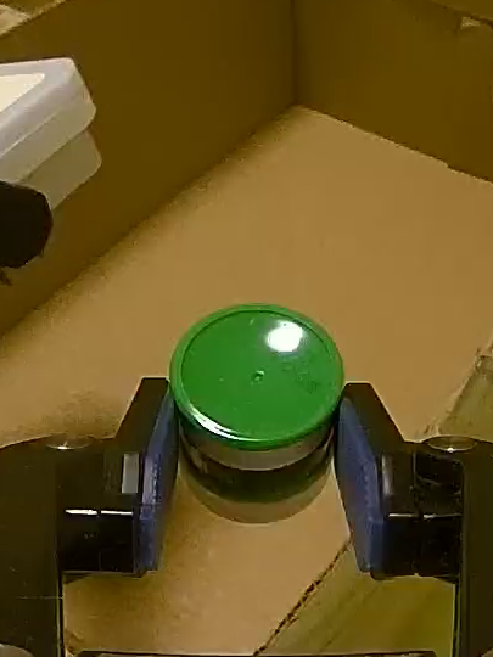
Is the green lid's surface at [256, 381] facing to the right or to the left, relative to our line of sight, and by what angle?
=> To the right by 1°
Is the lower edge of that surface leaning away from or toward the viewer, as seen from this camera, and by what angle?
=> Toward the viewer by 29°
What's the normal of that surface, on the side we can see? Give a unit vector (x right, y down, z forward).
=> (0.01, -0.54, -0.84)
